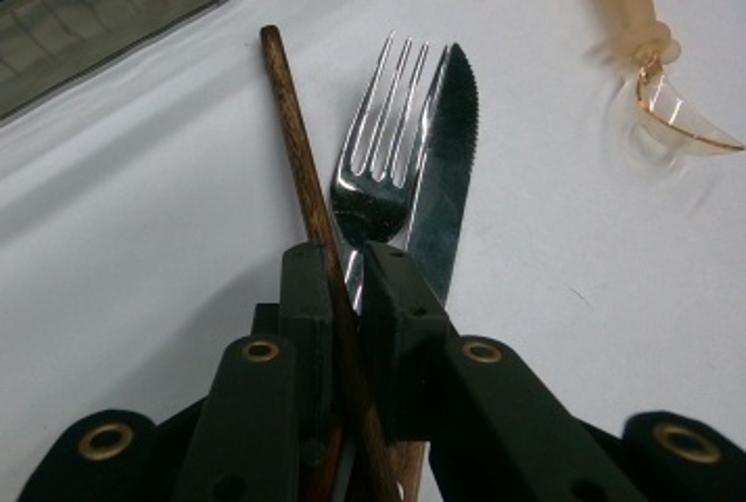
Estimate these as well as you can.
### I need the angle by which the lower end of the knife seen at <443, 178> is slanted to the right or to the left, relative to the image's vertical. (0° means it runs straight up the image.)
Left by 8 degrees

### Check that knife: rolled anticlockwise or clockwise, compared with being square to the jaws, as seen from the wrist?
Clockwise

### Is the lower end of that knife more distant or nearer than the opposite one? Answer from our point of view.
Nearer

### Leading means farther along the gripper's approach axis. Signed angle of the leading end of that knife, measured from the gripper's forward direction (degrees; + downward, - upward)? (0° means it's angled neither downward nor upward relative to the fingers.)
-47

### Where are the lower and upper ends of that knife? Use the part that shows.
<425, 299> and <463, 45>

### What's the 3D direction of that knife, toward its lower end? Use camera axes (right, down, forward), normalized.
(-0.19, 0.87, -0.45)

